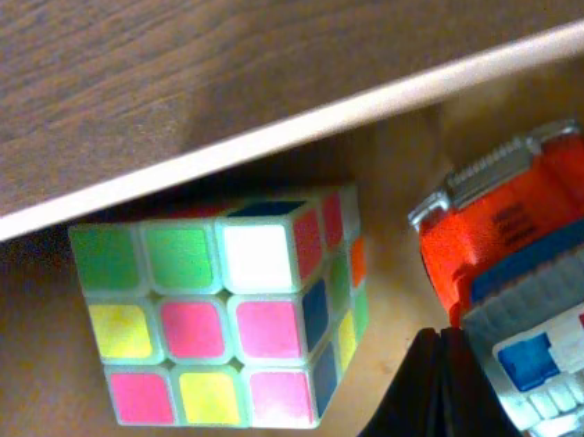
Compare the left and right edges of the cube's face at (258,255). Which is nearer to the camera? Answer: The right edge
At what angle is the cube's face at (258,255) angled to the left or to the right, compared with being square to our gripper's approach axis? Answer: 5° to the left
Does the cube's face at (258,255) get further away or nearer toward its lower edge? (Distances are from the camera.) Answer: Further away
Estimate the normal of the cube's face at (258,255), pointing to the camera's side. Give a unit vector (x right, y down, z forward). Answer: [-0.40, 0.21, -0.89]
